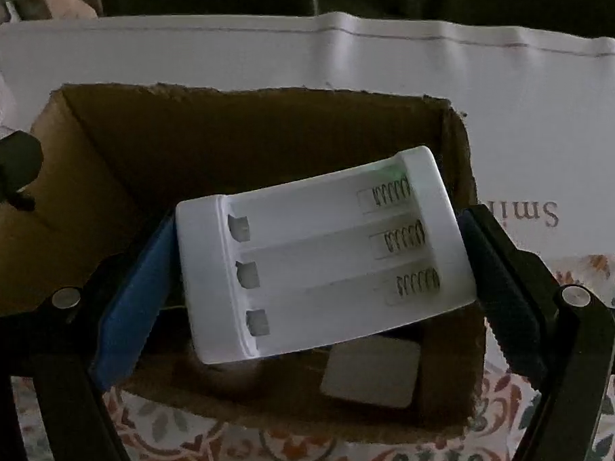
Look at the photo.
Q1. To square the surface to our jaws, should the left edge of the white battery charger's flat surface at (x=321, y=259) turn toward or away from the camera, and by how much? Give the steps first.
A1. Normal (right, down, forward): [-0.07, -0.24, -0.97]
Line between the fingertips: [1.00, 0.01, -0.02]
Result: Turn it toward the camera by 3 deg.

